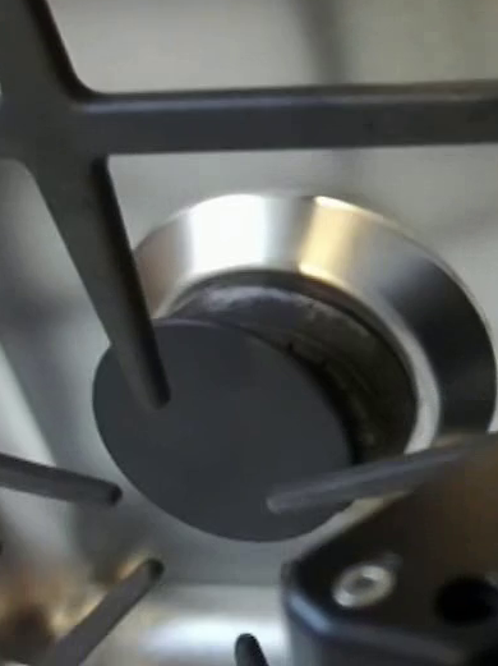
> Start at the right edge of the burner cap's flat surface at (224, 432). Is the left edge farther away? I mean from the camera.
Yes.
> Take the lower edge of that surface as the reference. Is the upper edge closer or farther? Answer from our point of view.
Closer.
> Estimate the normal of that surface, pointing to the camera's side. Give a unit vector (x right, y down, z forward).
[-0.48, 0.48, -0.73]
